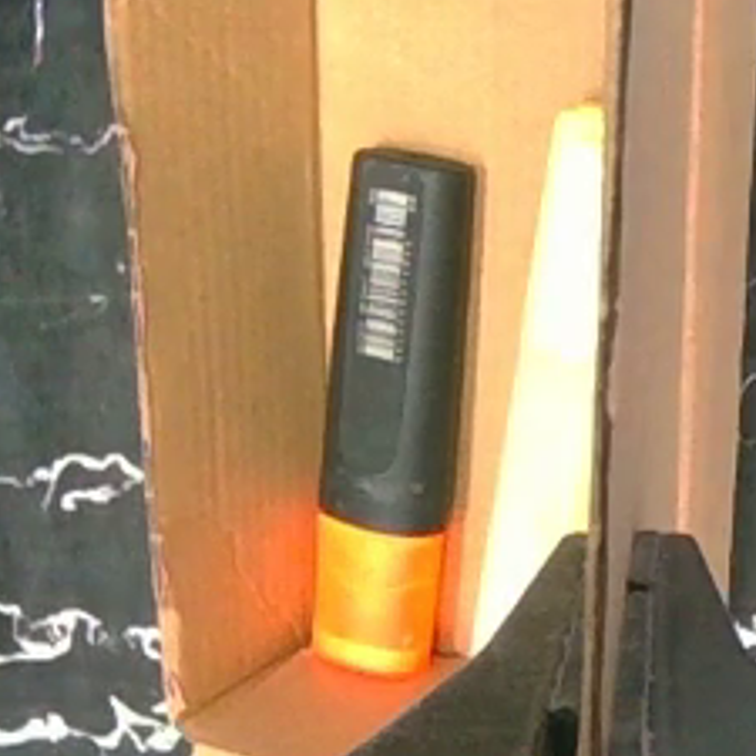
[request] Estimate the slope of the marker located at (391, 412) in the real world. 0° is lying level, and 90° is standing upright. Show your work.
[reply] Ends: lower (368, 675); upper (415, 151)
Axis, upper to lower (right, down, forward): [-0.08, 0.97, 0.22]
Up: [-0.40, 0.13, -0.91]
Result: 2°
